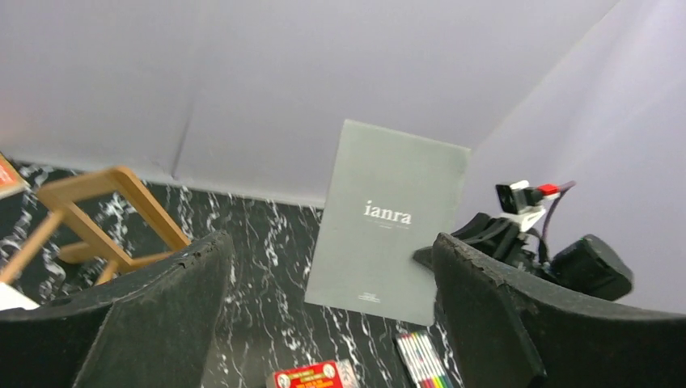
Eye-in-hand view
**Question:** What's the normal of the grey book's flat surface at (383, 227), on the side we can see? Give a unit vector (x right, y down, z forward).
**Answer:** [0.07, 0.07, -1.00]

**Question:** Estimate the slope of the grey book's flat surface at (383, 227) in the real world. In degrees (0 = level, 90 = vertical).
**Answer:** 58 deg

